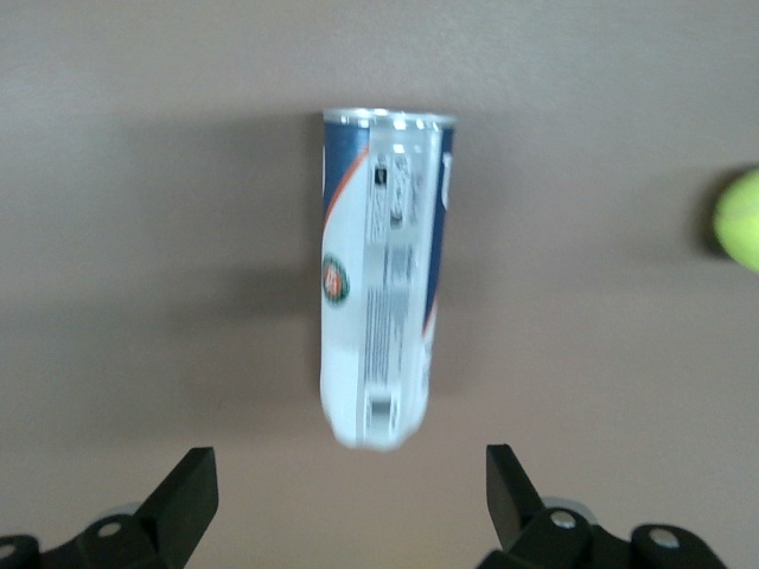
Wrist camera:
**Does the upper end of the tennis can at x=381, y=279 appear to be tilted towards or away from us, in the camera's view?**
Towards

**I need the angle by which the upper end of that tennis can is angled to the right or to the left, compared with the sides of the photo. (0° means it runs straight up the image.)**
4° right

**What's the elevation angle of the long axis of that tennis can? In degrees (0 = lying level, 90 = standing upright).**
1°

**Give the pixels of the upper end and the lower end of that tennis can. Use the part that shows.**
x=392, y=109 and x=370, y=449

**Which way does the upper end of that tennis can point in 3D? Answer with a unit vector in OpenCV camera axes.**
(0.06, -0.94, -0.35)

